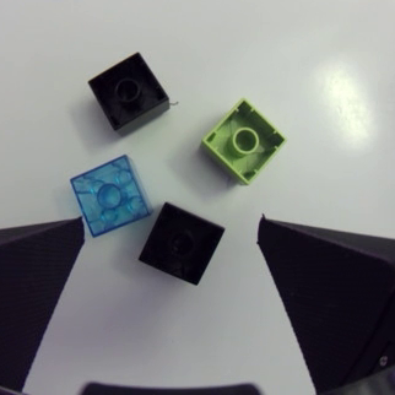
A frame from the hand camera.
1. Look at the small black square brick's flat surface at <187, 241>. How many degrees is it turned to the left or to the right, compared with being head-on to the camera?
Right by 1°.
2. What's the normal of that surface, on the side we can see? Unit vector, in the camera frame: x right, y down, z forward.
[0.05, 0.01, -1.00]
